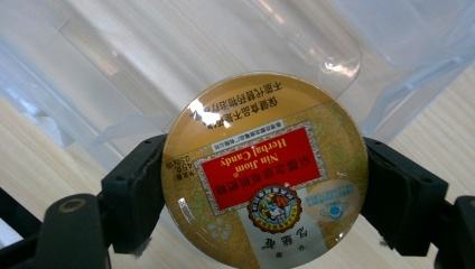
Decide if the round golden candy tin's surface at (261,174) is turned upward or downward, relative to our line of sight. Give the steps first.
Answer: Normal (right, down, forward): x=-0.02, y=0.13, z=-0.99
Result: down
